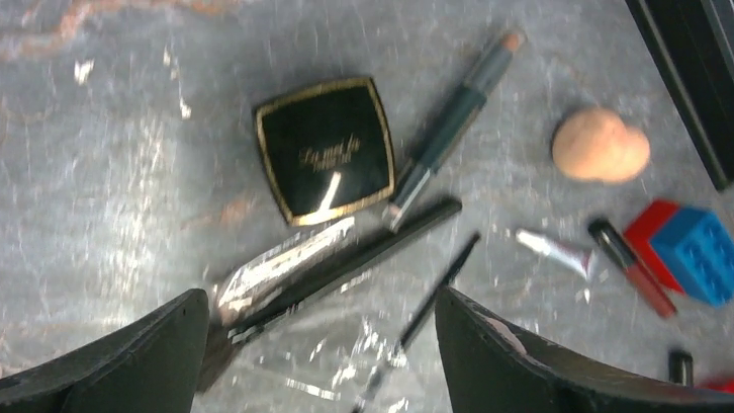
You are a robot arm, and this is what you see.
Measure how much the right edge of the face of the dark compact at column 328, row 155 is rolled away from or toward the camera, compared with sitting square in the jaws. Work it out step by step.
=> Normal (right, down, forward): (0.29, 0.20, -0.94)
Line between the fingertips: (1.00, 0.00, 0.10)
Result: Away by 11°
